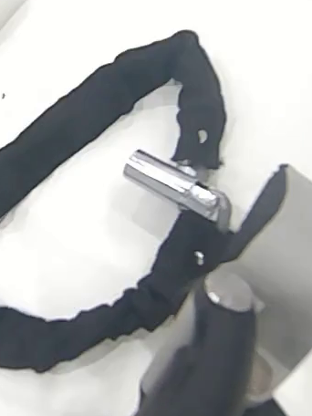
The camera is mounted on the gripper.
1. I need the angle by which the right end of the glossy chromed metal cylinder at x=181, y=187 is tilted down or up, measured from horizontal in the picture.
30 degrees down.
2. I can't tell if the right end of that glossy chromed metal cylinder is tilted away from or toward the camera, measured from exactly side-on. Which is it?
Toward.
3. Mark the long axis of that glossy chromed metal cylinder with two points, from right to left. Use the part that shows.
x=237, y=219 and x=128, y=157
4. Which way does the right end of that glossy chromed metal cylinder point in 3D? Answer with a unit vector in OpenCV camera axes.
[0.81, 0.52, -0.27]
